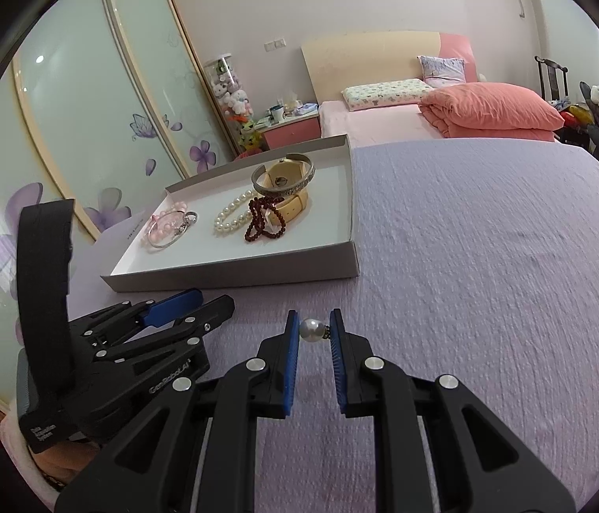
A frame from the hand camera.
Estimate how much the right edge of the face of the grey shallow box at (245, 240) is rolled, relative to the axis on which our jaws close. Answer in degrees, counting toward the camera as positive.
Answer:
15
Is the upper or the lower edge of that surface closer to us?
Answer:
Lower.
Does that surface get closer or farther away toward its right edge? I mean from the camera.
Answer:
Closer.
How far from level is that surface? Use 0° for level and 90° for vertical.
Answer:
1°.
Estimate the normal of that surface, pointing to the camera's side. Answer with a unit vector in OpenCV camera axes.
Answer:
[-0.30, -0.65, -0.70]
